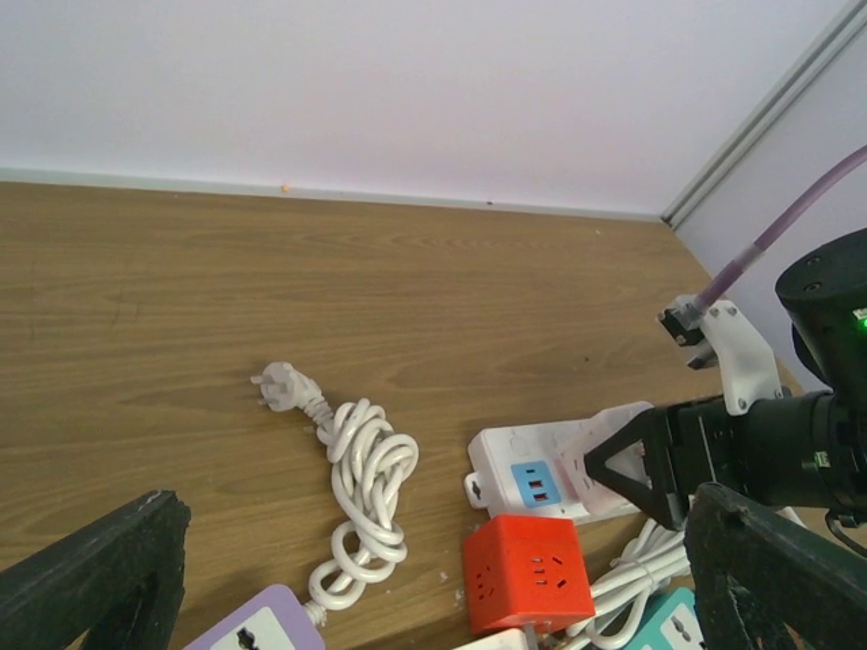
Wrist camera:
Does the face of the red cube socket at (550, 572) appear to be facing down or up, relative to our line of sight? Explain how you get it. Normal (right, down, forward): (0.35, -0.63, -0.69)
Result: up
